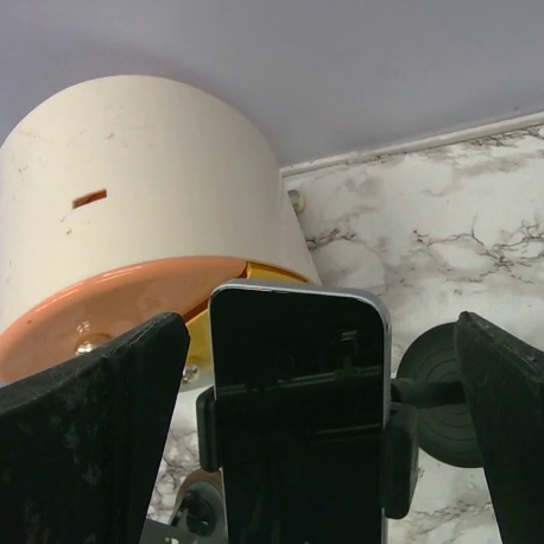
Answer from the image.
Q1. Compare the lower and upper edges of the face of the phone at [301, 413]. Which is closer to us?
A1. upper

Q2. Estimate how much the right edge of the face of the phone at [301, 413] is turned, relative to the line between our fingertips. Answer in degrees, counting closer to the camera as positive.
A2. 16

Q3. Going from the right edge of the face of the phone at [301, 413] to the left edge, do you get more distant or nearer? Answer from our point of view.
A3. more distant

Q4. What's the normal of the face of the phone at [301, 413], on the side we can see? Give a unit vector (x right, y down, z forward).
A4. x=-0.40, y=0.24, z=-0.88

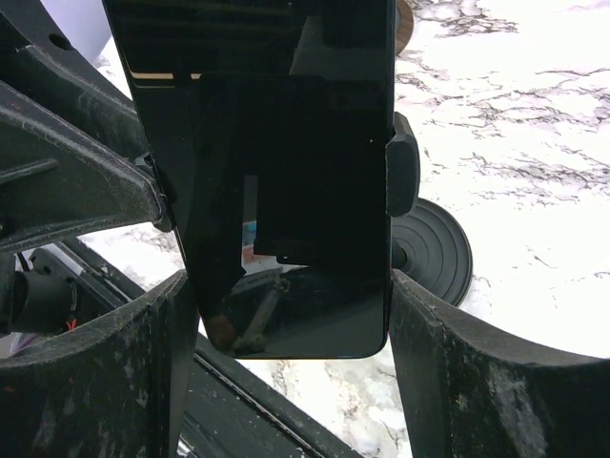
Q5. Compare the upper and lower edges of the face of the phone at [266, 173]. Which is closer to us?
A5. upper

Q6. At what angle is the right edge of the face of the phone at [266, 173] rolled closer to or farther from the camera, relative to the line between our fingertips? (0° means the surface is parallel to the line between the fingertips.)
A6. 2 degrees closer

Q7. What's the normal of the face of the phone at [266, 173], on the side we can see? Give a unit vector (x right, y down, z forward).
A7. x=-0.04, y=0.55, z=-0.84

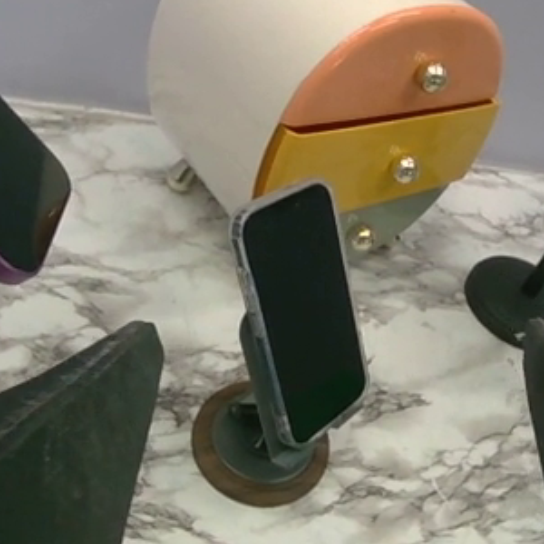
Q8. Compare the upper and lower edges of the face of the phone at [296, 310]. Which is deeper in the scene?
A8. lower

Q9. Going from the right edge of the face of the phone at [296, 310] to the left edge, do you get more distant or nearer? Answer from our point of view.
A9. nearer

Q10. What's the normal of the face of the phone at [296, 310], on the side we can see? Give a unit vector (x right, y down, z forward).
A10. x=0.67, y=0.11, z=-0.73

